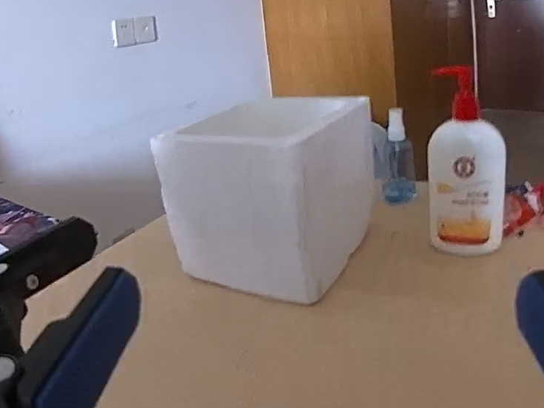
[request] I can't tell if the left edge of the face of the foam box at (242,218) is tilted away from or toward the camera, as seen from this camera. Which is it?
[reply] Away from the camera.
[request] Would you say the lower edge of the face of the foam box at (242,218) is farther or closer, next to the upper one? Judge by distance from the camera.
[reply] Farther.
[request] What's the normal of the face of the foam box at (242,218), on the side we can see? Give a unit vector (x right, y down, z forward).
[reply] [-0.52, 0.41, -0.75]
